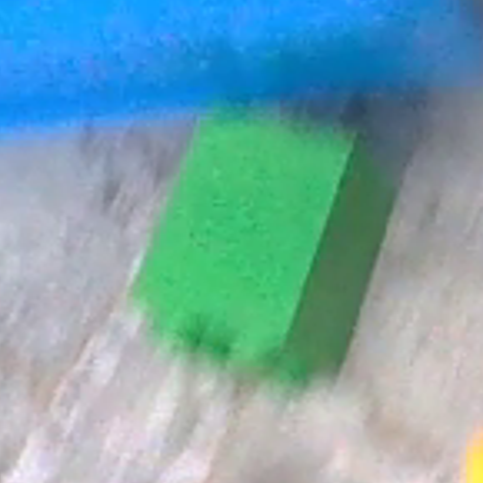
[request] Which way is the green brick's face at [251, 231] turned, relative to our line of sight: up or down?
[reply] up
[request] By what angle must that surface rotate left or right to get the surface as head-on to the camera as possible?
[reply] turn it 20 degrees right
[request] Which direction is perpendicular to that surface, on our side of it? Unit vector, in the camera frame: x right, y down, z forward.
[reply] [-0.33, -0.28, -0.90]
